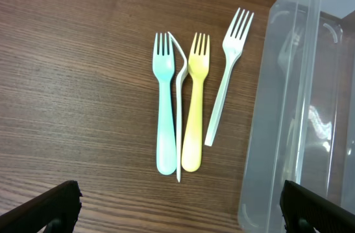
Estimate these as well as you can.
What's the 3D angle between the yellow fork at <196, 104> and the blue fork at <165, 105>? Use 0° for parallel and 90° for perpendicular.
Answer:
7°
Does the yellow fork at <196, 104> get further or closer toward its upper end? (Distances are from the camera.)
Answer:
further
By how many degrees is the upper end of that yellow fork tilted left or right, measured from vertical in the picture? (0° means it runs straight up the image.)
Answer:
right by 5°
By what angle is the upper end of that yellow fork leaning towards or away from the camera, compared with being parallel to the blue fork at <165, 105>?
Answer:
away from the camera by 3°
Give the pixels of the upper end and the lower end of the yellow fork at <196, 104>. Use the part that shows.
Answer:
<202, 33> and <190, 171>
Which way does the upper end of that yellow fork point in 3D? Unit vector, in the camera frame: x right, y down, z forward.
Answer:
(0.09, -0.98, 0.15)
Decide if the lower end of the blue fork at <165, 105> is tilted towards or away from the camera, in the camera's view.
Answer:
towards the camera
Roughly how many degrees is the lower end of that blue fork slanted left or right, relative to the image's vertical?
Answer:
right by 2°
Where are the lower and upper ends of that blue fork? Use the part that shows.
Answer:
<167, 174> and <163, 33>
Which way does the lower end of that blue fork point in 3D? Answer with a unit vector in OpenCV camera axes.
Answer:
(0.03, 0.99, -0.11)
